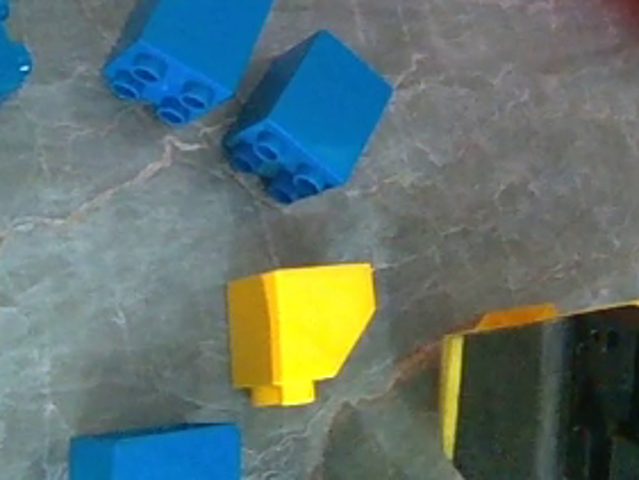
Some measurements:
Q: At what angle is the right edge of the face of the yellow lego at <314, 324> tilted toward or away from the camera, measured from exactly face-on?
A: away by 29 degrees
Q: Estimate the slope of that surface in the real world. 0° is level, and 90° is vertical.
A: 2 degrees
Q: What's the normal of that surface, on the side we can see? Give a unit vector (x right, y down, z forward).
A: x=0.49, y=-0.11, z=-0.86
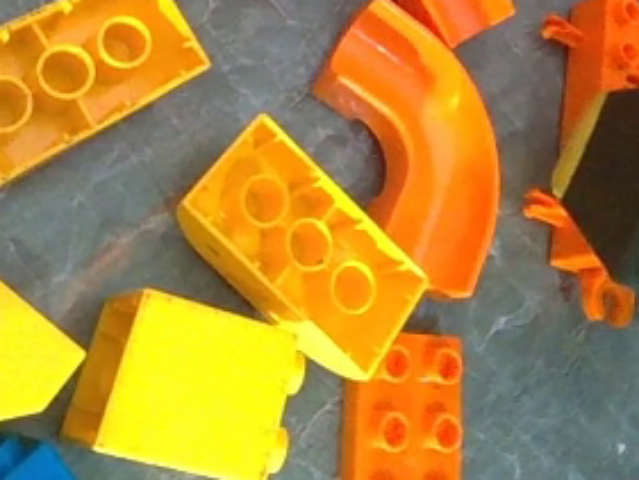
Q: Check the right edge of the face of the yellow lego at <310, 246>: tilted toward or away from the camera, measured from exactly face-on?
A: away
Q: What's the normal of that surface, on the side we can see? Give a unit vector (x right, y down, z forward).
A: x=0.39, y=-0.09, z=-0.91
